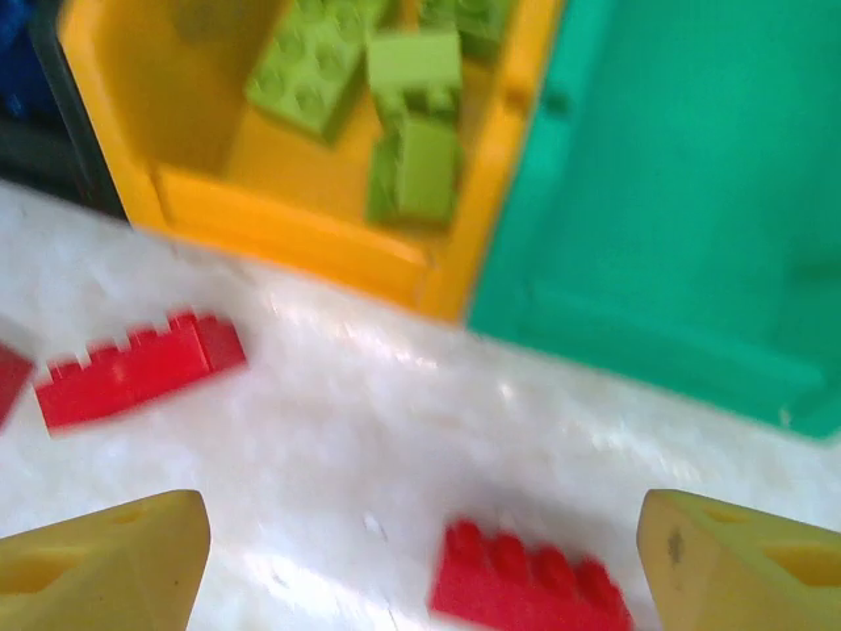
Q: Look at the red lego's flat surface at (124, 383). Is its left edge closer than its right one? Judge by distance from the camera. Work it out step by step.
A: Normal (right, down, forward): [-0.07, -0.03, -1.00]
Result: Nope
